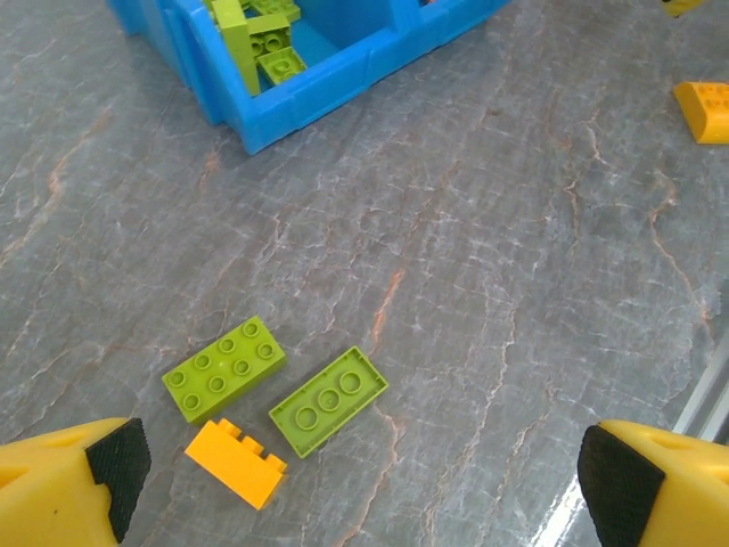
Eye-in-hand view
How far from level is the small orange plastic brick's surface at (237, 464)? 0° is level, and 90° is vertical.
3 degrees.

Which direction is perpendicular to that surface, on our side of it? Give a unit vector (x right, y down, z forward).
[0.05, -0.40, -0.92]

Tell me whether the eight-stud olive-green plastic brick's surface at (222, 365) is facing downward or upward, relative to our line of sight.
Upward.

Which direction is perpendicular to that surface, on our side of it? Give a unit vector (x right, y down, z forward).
[0.08, -0.42, -0.90]

